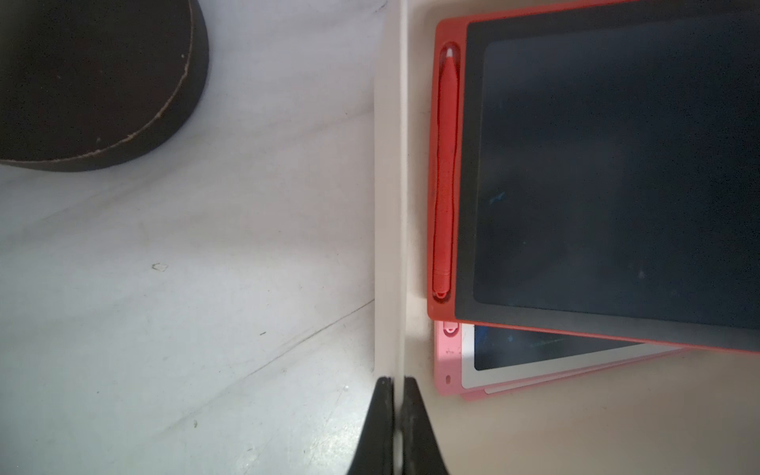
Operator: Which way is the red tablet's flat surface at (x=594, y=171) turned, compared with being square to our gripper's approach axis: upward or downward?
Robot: up
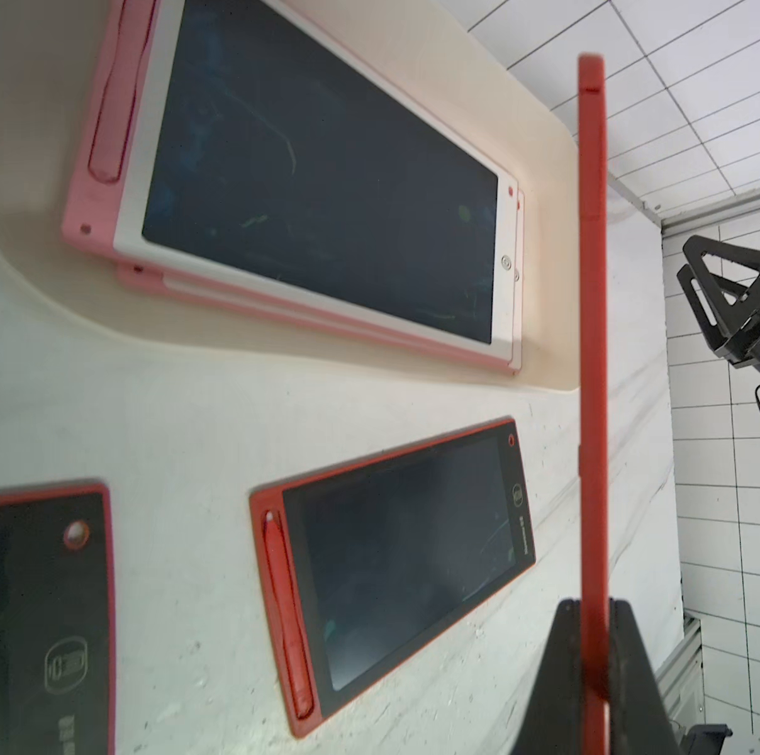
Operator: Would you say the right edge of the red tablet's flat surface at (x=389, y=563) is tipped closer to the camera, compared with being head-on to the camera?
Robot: no
